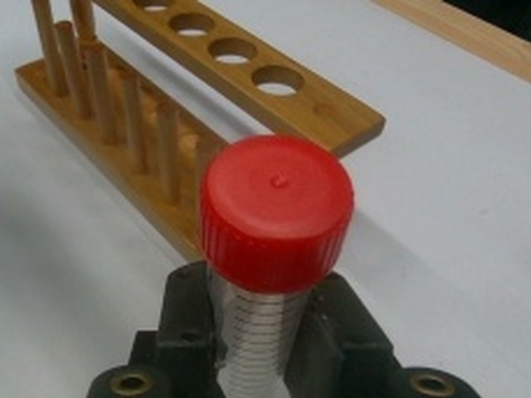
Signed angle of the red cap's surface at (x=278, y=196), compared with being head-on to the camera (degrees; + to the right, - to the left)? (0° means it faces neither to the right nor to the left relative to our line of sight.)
10
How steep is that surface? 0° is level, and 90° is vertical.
7°
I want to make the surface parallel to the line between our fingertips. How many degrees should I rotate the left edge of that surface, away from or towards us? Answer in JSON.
{"turn": "none", "degrees": 0}
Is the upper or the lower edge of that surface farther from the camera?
the upper edge
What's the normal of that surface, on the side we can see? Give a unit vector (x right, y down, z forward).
[0.12, -0.62, -0.77]
